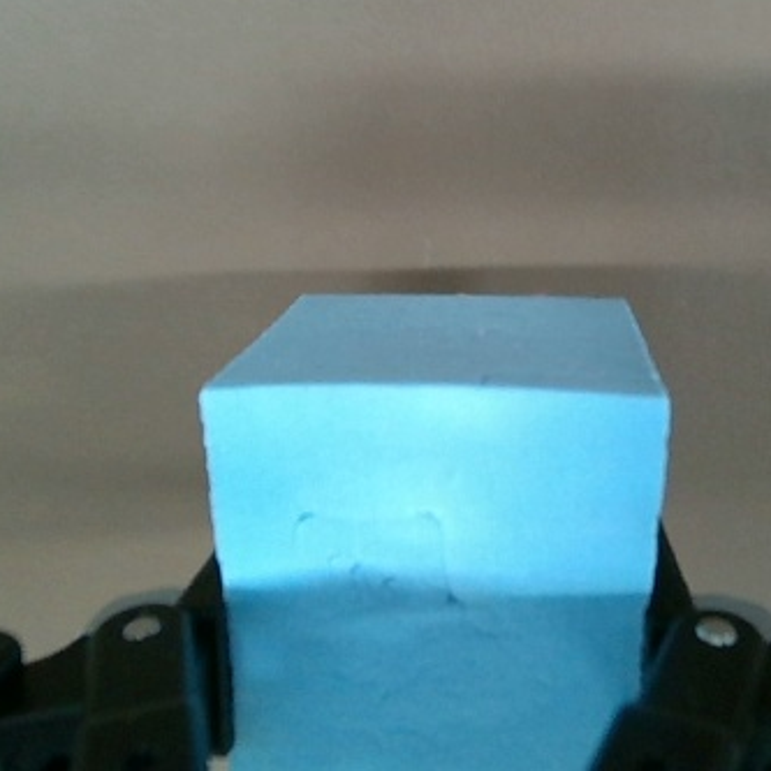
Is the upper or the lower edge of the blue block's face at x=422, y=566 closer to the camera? Upper
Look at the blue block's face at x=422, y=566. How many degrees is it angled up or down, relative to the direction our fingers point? 1 degree down
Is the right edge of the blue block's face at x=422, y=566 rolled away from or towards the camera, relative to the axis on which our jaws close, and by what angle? 2 degrees towards
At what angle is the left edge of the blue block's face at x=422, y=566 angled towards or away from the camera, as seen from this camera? 7 degrees away
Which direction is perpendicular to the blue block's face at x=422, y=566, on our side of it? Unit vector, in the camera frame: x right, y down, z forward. [-0.16, 0.31, -0.94]
